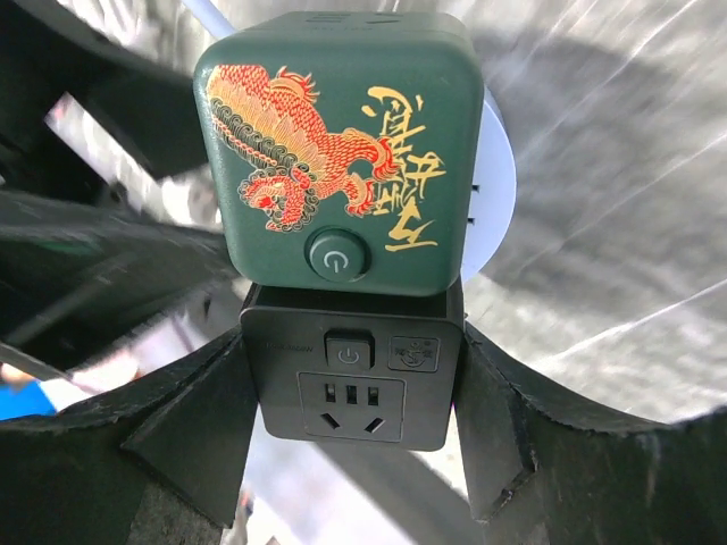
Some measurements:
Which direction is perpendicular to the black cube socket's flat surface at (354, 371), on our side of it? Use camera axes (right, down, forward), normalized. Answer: (-0.11, 0.53, -0.84)
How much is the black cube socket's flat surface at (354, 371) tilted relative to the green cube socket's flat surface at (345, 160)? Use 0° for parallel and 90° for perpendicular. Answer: 3°
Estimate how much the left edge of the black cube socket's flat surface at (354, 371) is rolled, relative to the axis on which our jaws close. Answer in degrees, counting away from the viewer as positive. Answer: 5
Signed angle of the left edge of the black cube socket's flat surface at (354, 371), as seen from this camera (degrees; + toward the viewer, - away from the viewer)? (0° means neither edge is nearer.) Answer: -10
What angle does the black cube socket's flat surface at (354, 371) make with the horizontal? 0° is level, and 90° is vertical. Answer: 35°
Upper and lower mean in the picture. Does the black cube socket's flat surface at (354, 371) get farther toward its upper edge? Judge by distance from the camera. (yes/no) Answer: no
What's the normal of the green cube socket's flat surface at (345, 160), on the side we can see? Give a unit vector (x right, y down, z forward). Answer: (-0.14, 0.55, -0.82)
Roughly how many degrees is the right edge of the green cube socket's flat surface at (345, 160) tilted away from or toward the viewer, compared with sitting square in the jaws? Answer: toward by 7°
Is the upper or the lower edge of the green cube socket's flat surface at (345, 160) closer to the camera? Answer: upper
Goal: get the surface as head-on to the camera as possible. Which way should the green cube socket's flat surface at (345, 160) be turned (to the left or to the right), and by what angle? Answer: turn it right by 11°
